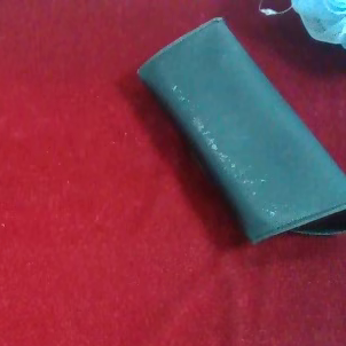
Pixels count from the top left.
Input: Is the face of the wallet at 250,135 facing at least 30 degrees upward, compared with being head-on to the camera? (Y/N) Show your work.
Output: Normal (right, down, forward): [-0.01, -0.59, -0.81]
Result: Y
